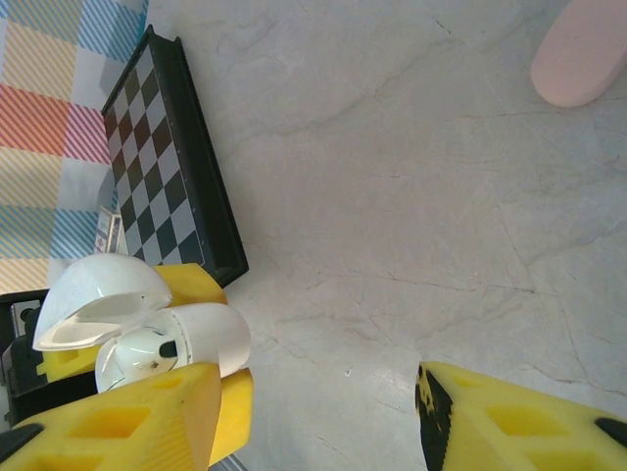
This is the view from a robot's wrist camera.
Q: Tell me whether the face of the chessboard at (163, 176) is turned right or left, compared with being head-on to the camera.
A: Left.
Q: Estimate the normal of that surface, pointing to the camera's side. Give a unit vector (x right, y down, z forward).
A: [-0.65, -0.04, -0.76]
